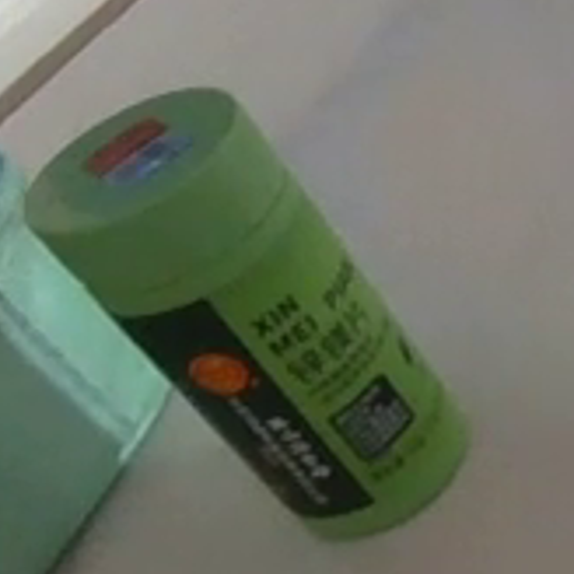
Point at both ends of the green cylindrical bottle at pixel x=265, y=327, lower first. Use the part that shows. x=416, y=512 and x=102, y=124
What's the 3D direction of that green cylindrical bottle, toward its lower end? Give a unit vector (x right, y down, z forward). x=0.52, y=0.74, z=0.43
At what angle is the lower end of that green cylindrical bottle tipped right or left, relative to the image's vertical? 39 degrees right.
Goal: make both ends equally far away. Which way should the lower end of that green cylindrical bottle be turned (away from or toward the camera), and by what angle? Turn it 27 degrees toward the camera.
